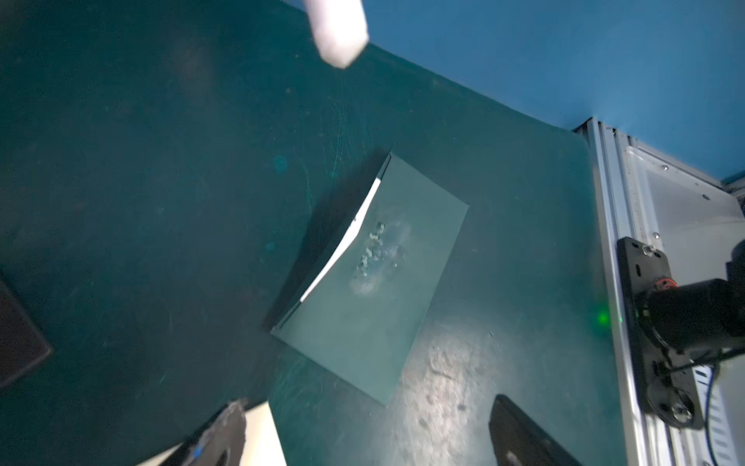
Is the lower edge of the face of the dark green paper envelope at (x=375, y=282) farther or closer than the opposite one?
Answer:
Closer
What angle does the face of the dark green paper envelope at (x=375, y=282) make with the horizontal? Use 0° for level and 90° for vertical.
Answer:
0 degrees
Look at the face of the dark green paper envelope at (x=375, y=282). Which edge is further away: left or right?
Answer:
Right
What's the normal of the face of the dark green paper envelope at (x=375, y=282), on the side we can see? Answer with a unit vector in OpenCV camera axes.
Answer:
[0.26, -0.41, -0.87]
